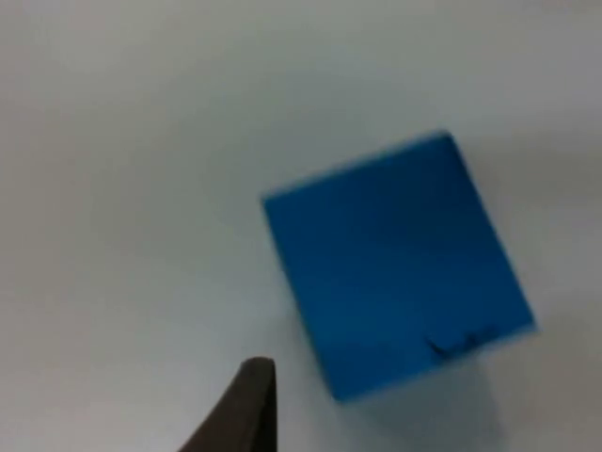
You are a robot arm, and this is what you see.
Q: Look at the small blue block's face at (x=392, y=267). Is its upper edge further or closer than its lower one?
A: Further
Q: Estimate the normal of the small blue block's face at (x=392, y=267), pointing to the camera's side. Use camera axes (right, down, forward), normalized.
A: (0.01, -0.21, -0.98)
